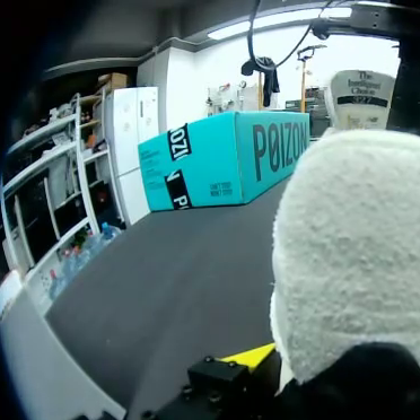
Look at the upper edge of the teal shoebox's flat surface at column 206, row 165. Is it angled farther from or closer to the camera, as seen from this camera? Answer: Closer to the camera.
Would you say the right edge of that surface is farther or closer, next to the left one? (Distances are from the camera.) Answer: Closer.
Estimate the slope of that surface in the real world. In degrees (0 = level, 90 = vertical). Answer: 89°.
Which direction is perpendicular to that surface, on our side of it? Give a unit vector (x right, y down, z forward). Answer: (-0.57, 0.37, -0.73)
